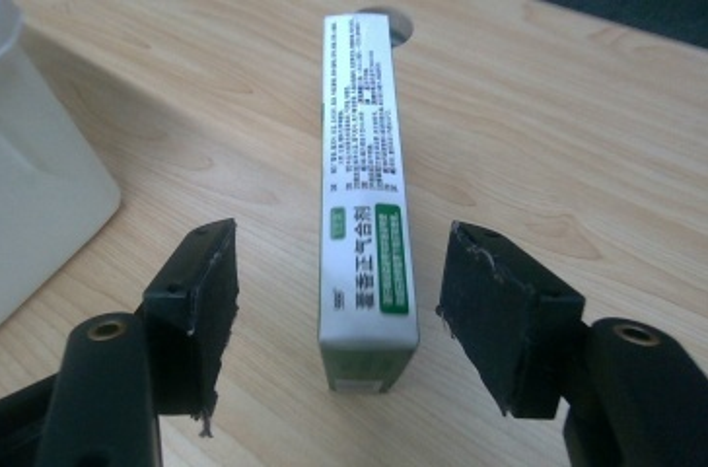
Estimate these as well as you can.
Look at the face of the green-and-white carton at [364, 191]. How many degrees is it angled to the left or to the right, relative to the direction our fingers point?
To the left by 6°
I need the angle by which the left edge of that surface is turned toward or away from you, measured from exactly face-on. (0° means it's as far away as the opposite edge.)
Toward me by 4°
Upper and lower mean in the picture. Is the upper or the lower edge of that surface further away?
The upper edge
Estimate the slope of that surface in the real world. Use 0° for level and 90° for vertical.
1°
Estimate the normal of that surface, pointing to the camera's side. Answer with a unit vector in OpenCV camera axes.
[0.05, -0.46, -0.89]
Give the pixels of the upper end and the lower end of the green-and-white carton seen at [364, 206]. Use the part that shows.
[357, 12] and [370, 391]
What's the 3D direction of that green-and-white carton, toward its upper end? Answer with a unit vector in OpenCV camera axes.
[-0.02, -0.89, 0.46]
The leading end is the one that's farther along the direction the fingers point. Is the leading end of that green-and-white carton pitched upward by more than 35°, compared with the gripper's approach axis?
Yes
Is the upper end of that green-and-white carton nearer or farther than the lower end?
Farther
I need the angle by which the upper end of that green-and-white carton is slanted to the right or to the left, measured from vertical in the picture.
To the left by 2°
